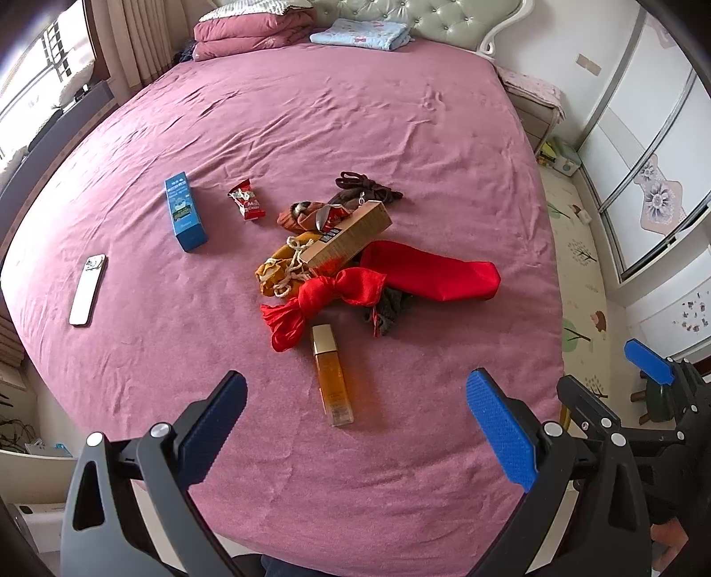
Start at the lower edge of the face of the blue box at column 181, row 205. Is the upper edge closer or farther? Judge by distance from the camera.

farther

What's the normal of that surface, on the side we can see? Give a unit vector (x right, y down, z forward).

[0.09, -0.46, -0.88]

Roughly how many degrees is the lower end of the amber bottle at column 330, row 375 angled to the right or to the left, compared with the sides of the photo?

right by 13°

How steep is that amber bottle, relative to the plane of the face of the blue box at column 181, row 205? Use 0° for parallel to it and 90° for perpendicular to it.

3°

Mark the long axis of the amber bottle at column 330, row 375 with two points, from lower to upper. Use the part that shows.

column 342, row 426 and column 319, row 324

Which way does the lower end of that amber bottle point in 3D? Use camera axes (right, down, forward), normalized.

[0.23, 0.89, -0.39]

